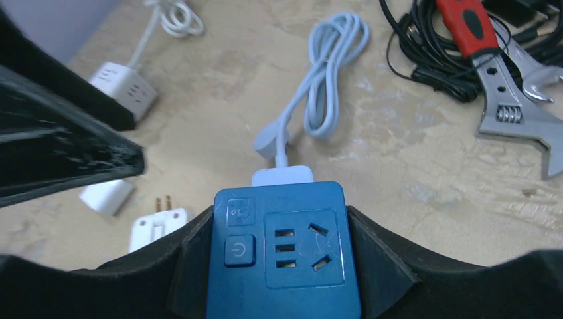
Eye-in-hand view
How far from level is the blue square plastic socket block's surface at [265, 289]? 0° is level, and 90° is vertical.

12°

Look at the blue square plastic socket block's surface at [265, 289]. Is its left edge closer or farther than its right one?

farther

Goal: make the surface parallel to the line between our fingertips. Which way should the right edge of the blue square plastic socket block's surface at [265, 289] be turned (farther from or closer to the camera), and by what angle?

turn it farther from the camera by 5°

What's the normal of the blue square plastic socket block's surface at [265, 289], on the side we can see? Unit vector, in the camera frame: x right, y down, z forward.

x=-0.10, y=-0.50, z=-0.86

